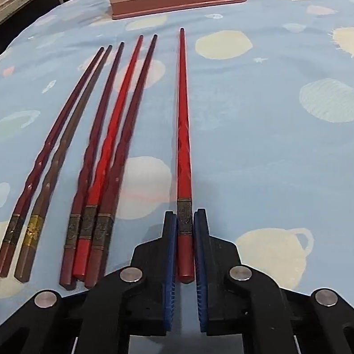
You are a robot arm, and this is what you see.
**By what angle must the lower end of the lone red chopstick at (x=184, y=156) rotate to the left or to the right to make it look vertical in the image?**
Turn it 1 degree to the left

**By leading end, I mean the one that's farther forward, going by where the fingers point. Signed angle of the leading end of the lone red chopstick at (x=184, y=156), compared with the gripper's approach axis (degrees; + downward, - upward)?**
-32

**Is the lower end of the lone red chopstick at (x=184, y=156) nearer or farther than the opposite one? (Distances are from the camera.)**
Nearer

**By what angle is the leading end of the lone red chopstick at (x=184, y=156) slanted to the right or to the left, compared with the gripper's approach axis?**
1 degree to the left

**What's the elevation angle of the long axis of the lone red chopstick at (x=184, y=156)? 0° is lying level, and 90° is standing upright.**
2 degrees

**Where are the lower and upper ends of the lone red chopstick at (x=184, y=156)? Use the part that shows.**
(x=186, y=283) and (x=181, y=28)

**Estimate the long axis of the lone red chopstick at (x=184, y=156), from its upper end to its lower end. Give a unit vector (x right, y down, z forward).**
(0.00, 0.79, -0.61)

